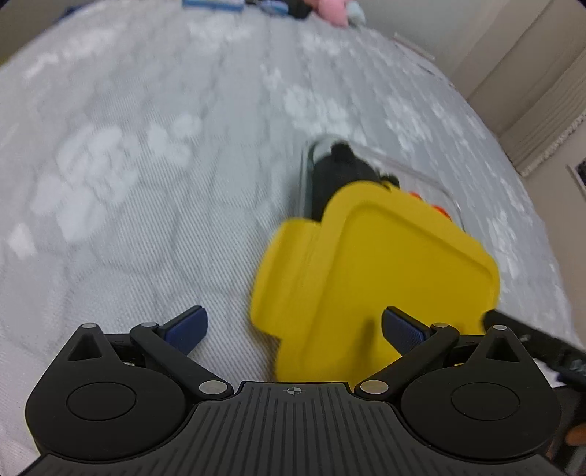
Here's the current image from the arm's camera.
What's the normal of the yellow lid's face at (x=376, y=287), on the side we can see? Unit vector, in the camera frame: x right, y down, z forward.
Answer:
x=0.24, y=-0.08, z=-0.97
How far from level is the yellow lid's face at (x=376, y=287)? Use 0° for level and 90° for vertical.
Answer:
26°.
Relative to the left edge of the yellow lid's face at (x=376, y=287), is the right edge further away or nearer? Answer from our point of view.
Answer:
Further away.
